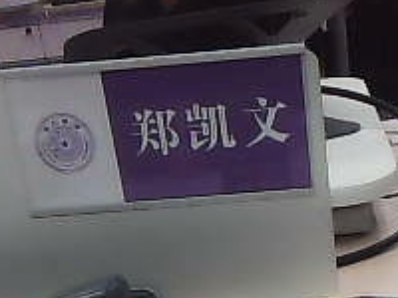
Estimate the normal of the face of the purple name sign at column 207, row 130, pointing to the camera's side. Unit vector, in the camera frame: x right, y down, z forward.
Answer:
(-0.10, 0.26, -0.96)
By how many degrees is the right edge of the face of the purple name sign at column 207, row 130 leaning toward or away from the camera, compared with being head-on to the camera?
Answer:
toward by 6 deg
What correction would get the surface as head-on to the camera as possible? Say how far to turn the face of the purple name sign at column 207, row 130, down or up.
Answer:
turn it up by 14 deg
